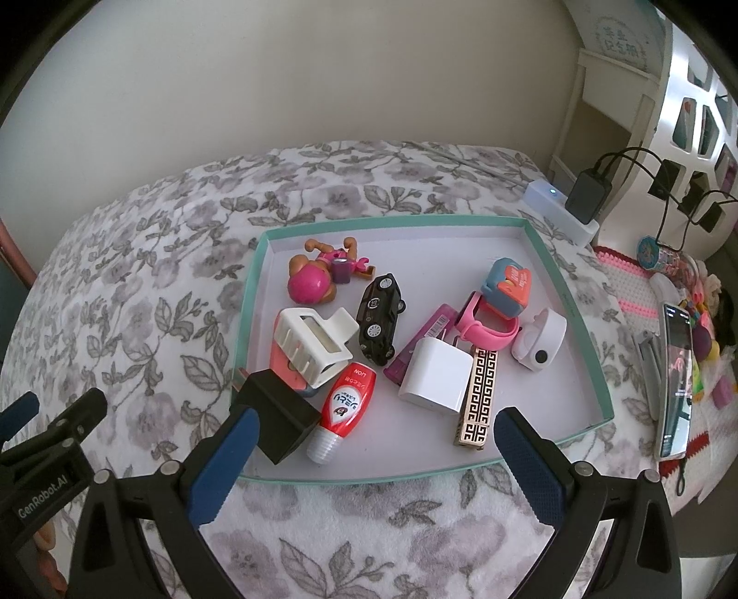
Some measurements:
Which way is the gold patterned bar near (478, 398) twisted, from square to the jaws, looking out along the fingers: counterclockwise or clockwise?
clockwise
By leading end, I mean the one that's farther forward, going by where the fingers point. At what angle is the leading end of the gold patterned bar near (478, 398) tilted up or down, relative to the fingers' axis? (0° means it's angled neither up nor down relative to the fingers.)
up by 47 degrees
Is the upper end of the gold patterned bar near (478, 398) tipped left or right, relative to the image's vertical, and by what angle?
right by 11 degrees
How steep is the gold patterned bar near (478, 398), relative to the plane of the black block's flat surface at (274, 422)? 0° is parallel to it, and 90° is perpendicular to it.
25 degrees
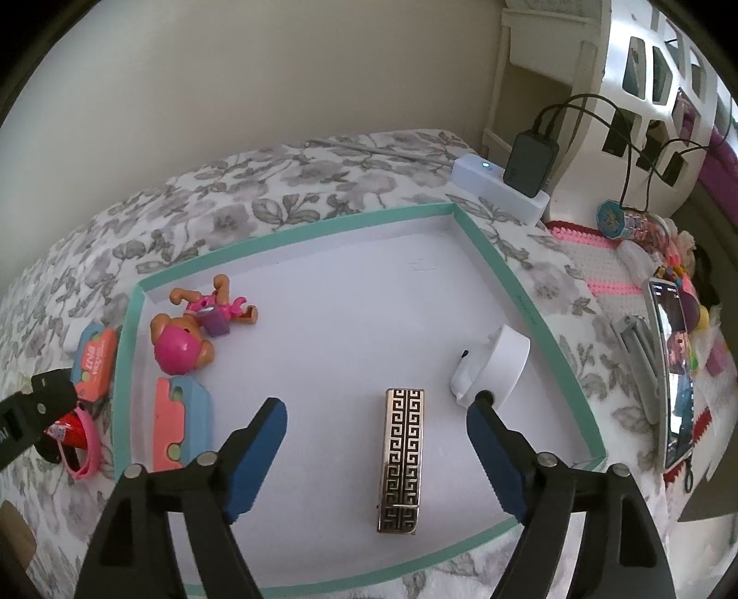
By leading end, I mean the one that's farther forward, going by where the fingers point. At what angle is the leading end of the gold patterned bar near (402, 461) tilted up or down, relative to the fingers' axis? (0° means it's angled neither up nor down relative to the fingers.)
up by 44 degrees
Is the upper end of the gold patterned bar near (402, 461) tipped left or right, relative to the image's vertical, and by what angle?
right by 4 degrees
